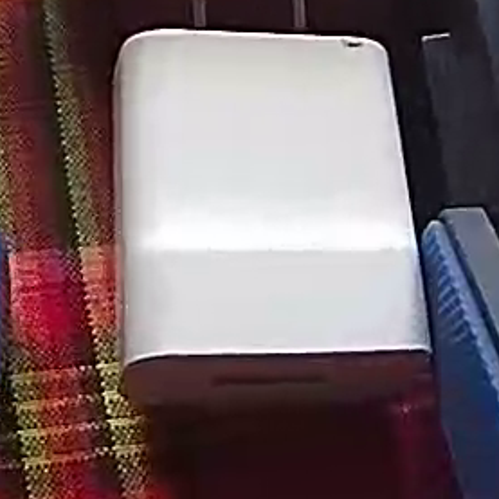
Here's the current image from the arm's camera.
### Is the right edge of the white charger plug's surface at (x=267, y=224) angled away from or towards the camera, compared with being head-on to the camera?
Away.

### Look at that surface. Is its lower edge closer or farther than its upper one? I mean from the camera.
Closer.

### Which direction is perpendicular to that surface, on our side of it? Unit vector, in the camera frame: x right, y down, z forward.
(0.13, -0.38, -0.92)

